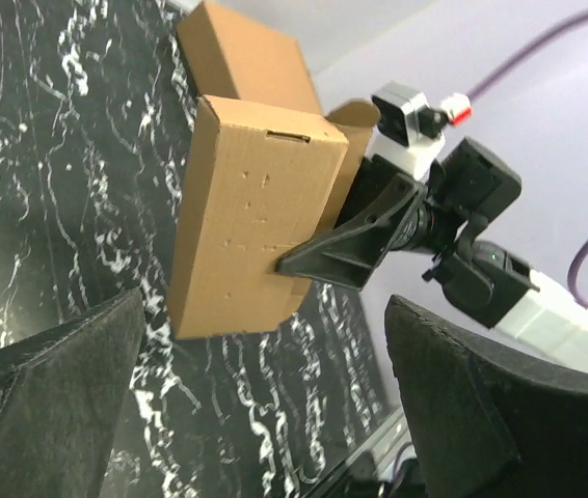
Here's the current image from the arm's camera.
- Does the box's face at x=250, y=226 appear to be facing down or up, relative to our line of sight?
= Down
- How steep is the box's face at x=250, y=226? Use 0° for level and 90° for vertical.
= 60 degrees
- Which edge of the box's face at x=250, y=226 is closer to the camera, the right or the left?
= Left
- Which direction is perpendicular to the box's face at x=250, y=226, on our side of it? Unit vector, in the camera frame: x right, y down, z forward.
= [0.36, 0.60, -0.72]
